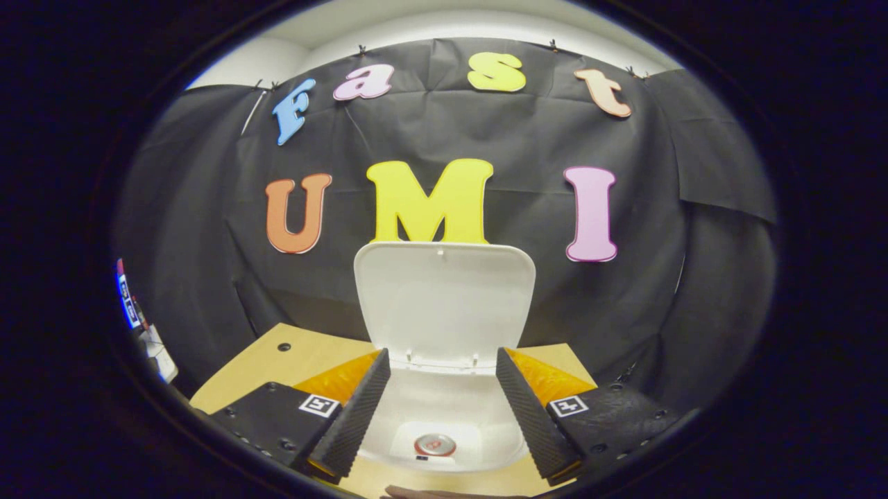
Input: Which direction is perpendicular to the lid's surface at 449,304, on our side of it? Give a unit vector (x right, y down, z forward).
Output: (-0.11, 0.31, -0.95)
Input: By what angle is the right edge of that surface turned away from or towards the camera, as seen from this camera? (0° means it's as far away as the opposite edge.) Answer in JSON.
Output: {"direction": "towards", "degrees": 6}
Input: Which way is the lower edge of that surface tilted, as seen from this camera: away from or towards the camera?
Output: away
